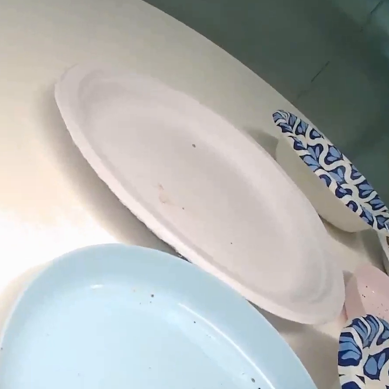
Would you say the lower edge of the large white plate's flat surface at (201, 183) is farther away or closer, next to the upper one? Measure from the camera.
Closer.
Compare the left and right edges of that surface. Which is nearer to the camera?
Left.
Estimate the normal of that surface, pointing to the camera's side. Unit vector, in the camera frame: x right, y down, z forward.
[0.65, -0.65, -0.40]
